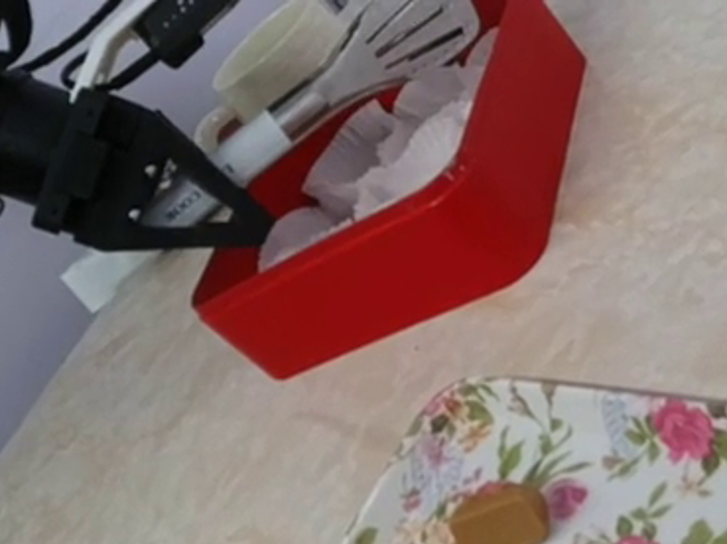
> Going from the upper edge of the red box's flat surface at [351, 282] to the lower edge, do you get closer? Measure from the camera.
No.
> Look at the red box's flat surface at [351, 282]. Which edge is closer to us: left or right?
Right.
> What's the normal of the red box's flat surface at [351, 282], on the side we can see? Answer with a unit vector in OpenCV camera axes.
x=-0.24, y=0.71, z=-0.66
